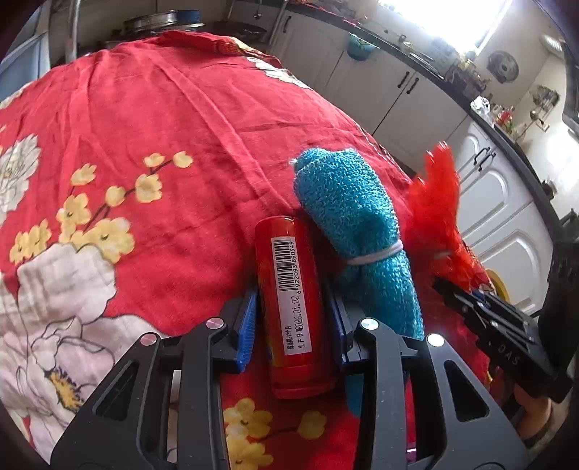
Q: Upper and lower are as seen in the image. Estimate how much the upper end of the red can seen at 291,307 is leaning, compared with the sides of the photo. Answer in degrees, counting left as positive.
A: 9
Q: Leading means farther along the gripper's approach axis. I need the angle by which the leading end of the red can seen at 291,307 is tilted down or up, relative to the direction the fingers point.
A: 53° up.
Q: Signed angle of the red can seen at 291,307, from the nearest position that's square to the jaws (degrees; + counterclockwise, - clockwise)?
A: 11
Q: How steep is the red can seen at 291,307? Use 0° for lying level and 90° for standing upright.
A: 7°.
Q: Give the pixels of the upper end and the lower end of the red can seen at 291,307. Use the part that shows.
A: 278,216 and 306,397
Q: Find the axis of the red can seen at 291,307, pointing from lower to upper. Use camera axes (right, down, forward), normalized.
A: (-0.15, -0.93, 0.34)
